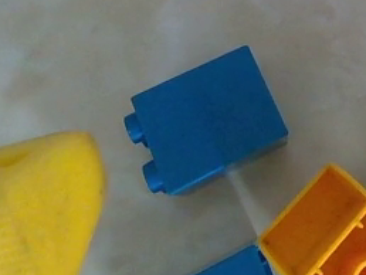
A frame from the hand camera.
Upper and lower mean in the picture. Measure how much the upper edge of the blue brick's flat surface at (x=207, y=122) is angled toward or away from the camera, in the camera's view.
Away from the camera by 8°.

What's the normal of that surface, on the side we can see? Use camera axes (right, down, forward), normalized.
(-0.16, -0.12, -0.98)

